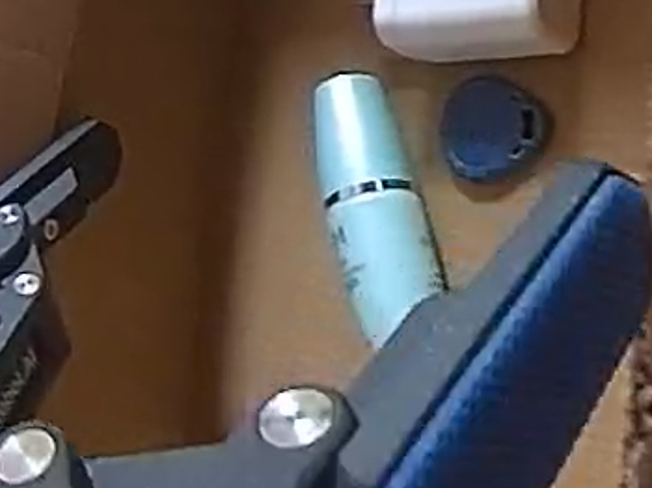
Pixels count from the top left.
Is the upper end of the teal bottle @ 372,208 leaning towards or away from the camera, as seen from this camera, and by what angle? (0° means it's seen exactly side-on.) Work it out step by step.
Ends: upper 342,73; lower 409,341
Axis, lower to upper (right, down, forward): (-0.20, -0.93, 0.31)
Result: 20 deg away from the camera
